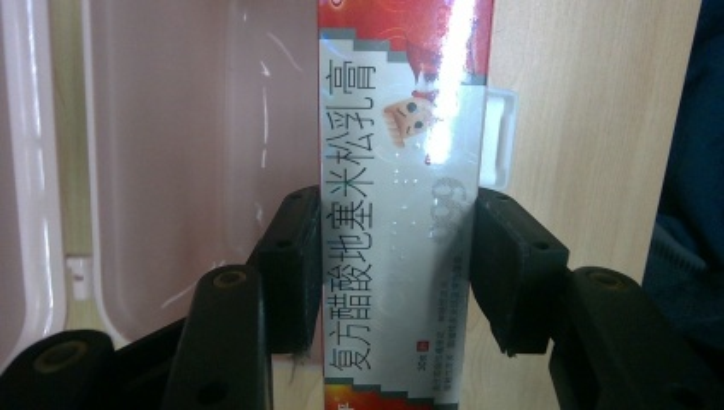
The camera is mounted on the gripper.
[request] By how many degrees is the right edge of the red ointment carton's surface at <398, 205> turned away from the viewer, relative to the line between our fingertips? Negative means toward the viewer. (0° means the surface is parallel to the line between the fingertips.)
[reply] 1
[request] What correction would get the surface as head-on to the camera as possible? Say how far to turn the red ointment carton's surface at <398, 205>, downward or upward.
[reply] turn it 10 deg up
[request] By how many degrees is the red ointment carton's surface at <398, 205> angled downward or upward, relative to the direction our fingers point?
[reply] 7 deg up
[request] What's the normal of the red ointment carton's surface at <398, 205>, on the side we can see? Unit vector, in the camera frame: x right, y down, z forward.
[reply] x=0.01, y=0.18, z=-0.98
